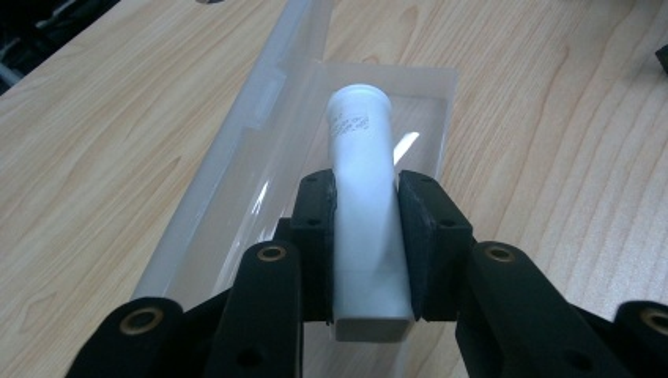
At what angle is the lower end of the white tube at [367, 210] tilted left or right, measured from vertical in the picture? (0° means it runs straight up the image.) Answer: right by 3°
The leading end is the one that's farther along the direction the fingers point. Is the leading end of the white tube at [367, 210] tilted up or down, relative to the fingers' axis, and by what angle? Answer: up by 39°
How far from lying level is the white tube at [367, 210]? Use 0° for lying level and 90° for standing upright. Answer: 5°
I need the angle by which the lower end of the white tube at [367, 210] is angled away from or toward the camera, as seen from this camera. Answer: toward by 35°
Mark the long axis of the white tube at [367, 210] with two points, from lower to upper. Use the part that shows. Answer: [374, 342] and [361, 83]
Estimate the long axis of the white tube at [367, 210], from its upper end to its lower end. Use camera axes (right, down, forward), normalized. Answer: x=-0.01, y=0.83, z=-0.55
